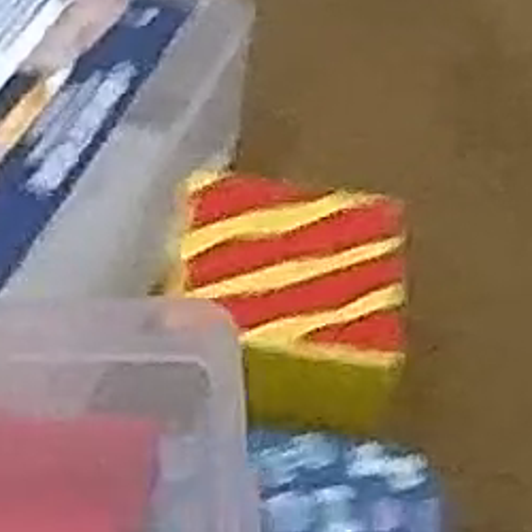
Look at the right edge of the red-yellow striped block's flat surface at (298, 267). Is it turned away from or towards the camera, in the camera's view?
away
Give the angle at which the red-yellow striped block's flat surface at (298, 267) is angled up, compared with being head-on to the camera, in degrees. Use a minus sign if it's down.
42
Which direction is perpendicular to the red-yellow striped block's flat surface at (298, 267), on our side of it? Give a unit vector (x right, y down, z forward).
[0.18, -0.65, -0.74]
